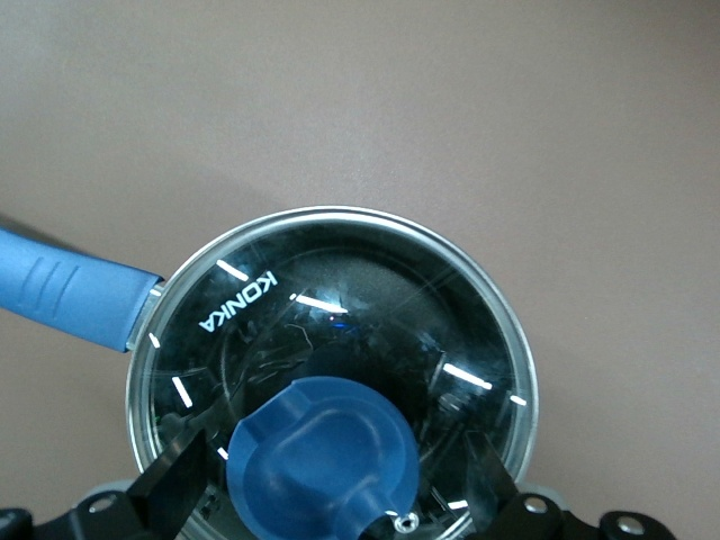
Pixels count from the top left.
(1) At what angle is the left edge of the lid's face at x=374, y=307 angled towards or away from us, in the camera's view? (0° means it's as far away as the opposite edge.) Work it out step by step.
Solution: Normal (right, down, forward): (0.07, -0.07, -0.99)
Result: 6° towards us
